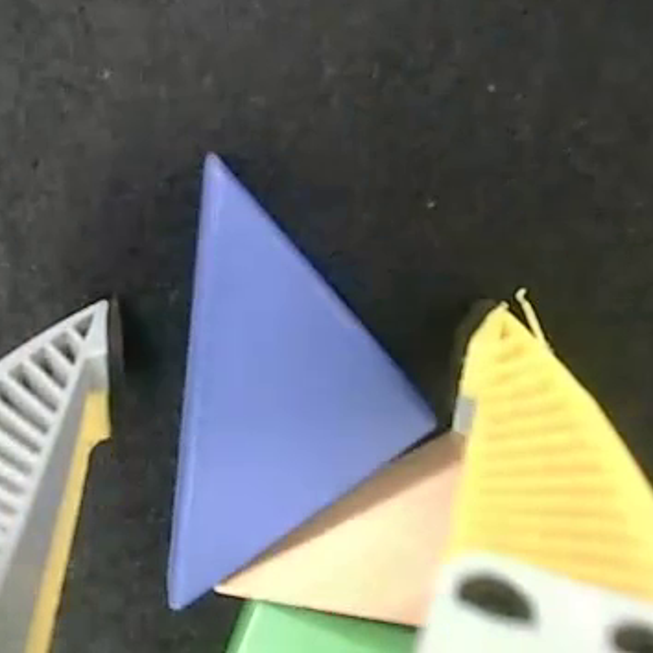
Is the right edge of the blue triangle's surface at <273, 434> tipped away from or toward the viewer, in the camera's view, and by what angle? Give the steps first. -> Normal (right, down, forward): x=0.17, y=0.43, z=-0.89
Result: Away by 8 degrees.
